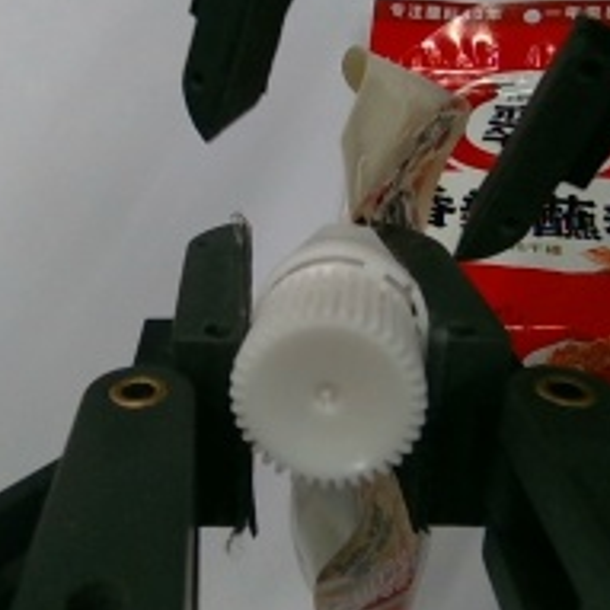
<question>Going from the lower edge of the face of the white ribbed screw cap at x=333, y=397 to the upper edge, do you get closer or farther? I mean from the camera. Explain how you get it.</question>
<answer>Normal (right, down, forward): [0.04, 0.19, -0.98]
Result: closer</answer>
